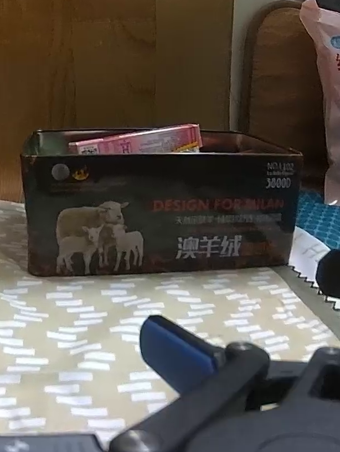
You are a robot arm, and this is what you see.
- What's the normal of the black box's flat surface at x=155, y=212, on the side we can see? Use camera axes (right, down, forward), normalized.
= x=0.26, y=0.34, z=-0.90
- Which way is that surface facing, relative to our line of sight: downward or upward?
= Downward
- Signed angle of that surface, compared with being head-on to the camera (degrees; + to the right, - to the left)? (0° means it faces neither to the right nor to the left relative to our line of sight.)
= 14
